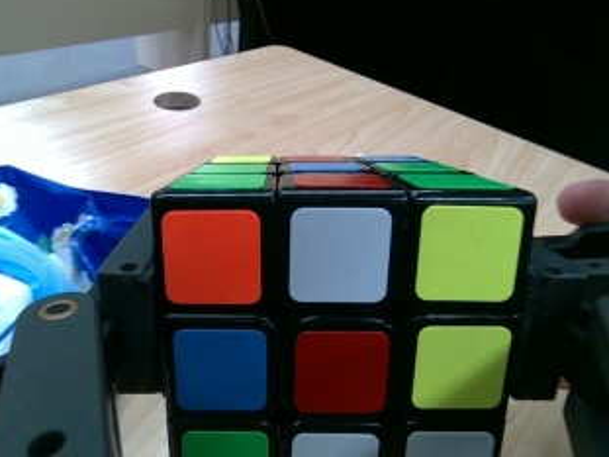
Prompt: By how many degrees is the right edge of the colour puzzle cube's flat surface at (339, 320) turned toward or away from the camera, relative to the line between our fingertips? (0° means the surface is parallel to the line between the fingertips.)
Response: 3° toward the camera

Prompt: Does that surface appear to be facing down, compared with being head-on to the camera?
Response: Yep

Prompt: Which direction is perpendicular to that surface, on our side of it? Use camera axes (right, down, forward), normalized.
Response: x=0.01, y=0.22, z=-0.98

